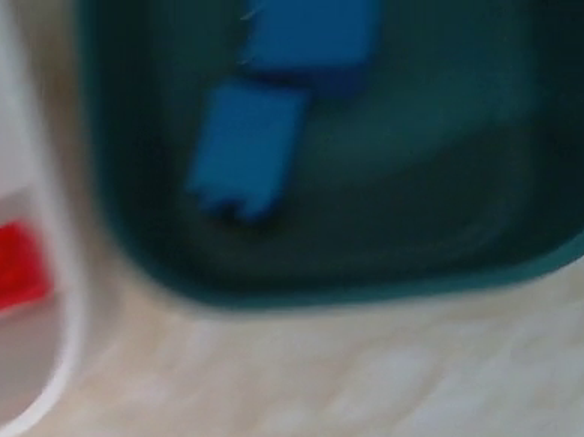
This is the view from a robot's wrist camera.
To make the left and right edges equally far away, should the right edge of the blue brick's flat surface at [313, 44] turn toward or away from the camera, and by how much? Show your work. Normal (right, down, forward): x=-0.04, y=-0.19, z=-0.98
Result: turn it away from the camera by 2 degrees
